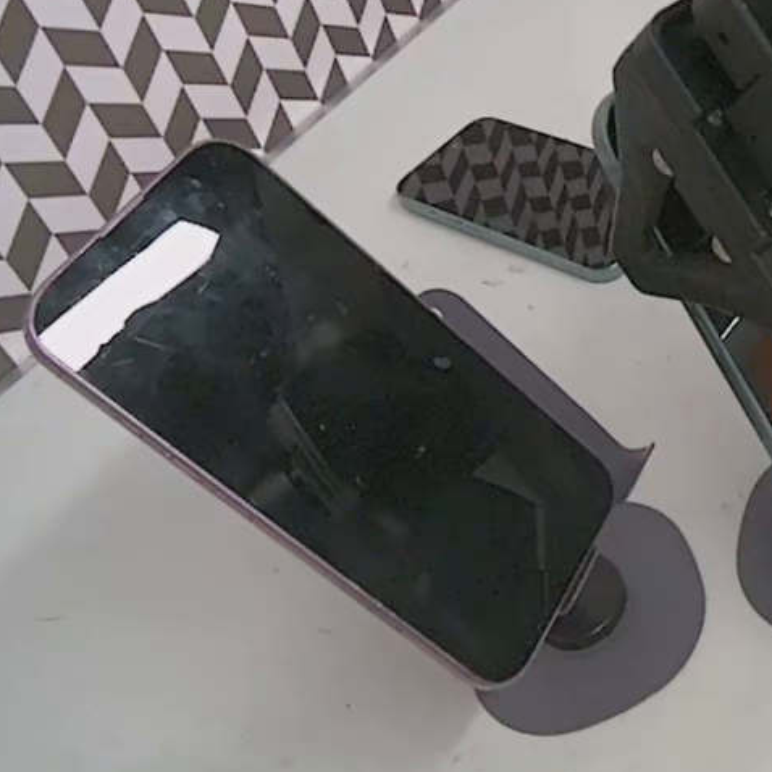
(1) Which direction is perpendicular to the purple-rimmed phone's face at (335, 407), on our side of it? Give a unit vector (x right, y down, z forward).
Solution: x=0.33, y=-0.24, z=-0.91
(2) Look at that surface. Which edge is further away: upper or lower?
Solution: Upper
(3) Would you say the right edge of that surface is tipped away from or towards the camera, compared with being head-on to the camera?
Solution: Away
